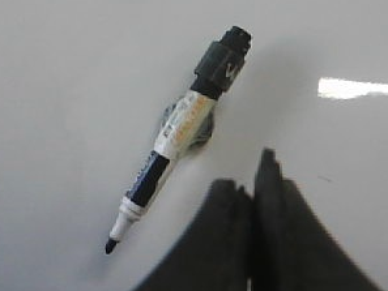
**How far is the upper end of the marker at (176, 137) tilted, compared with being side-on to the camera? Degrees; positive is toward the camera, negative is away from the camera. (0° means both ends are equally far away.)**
5

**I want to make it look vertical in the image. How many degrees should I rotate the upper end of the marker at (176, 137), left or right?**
Turn it 32° left.

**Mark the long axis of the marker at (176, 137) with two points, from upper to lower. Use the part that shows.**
(242, 29) and (105, 251)

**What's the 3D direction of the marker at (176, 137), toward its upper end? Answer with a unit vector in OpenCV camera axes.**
x=0.52, y=-0.85, z=-0.08

